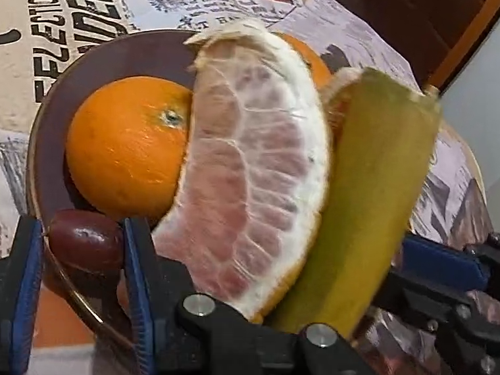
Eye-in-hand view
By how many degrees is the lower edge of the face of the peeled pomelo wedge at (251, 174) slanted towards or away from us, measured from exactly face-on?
7 deg towards
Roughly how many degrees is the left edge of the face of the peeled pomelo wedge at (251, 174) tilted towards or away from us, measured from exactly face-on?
7 deg away
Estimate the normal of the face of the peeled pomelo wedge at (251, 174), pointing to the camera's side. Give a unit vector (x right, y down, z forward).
[-0.12, -0.09, -0.99]
